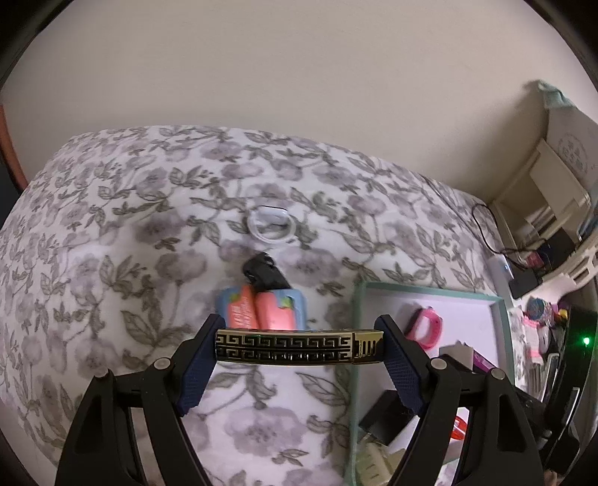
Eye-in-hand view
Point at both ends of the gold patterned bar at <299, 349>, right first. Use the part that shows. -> <383, 345> and <215, 344>
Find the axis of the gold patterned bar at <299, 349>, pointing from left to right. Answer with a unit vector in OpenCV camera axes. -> (1.00, 0.03, 0.03)
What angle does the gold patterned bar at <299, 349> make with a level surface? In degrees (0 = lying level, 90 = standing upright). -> 7°
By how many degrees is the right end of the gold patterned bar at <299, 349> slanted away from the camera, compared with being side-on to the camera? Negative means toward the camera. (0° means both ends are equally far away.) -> 3
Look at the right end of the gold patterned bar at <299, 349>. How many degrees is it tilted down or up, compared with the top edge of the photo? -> 0°
